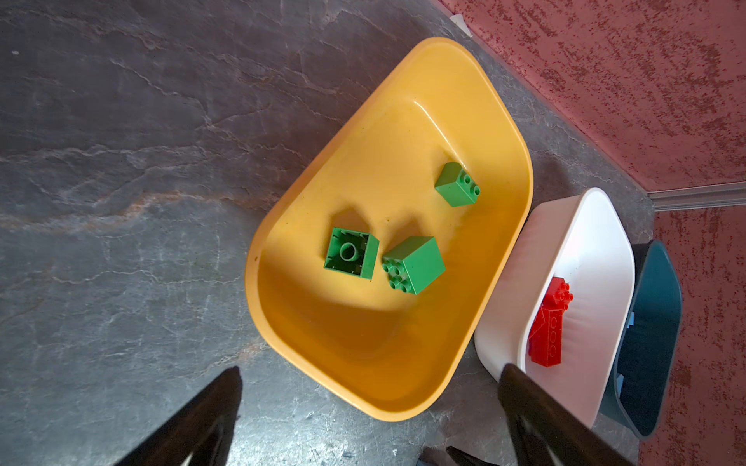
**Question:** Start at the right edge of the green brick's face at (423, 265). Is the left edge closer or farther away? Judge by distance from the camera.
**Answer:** closer

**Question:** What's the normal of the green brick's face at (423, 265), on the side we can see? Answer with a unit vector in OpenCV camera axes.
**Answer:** [0.49, -0.01, -0.87]

